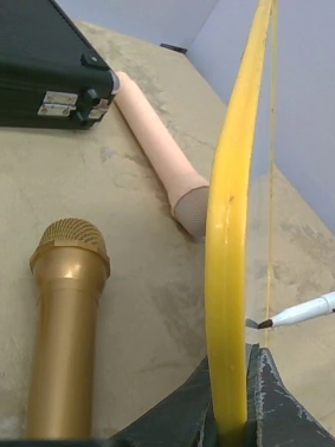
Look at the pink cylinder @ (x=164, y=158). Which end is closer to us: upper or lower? The lower end.
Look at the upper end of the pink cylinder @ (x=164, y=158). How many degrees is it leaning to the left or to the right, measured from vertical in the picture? To the left by 30 degrees.
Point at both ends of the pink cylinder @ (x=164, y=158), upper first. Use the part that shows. (x=115, y=72) and (x=208, y=234)
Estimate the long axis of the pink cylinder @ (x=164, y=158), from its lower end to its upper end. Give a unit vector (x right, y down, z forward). [-0.36, -0.71, 0.61]
